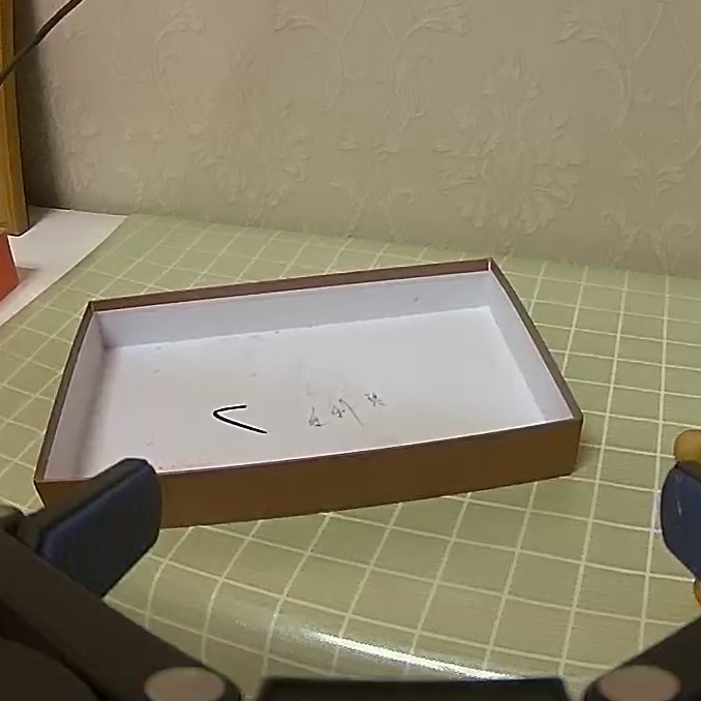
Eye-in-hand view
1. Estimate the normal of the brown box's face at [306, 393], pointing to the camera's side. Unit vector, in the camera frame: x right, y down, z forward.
x=-0.07, y=-0.82, z=-0.57
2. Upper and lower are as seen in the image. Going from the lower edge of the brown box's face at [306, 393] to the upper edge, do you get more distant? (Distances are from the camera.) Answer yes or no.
yes
